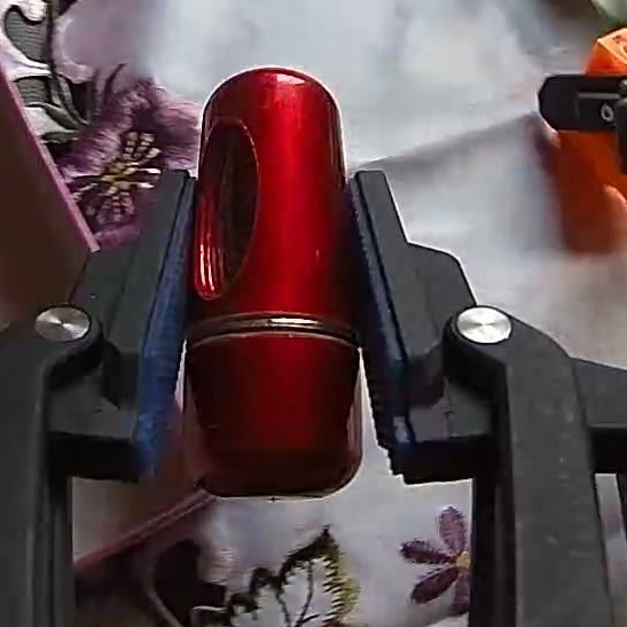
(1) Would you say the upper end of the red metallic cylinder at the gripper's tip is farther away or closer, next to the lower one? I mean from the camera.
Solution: Farther away.
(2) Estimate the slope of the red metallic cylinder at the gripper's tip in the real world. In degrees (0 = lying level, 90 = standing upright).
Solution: 2 deg.
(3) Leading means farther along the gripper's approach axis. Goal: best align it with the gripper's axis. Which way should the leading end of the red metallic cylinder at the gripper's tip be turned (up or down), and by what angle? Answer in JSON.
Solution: {"turn": "down", "degrees": 33}
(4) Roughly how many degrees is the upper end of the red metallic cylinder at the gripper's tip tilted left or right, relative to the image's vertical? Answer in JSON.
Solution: {"direction": "none", "degrees": 0}
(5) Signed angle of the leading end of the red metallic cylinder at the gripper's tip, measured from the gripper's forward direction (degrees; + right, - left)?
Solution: 1
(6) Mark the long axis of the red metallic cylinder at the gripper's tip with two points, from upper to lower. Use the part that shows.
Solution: (273, 69) and (273, 495)
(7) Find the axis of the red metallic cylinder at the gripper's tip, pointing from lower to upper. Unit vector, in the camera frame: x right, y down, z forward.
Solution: [-0.03, -0.96, 0.28]
